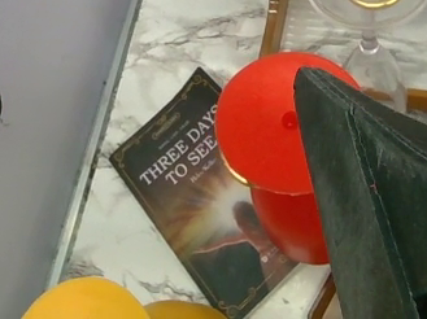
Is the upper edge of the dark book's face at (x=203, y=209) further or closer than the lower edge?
further
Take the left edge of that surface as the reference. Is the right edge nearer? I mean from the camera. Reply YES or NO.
YES
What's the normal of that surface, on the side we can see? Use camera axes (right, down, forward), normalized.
[-0.28, -0.27, -0.92]
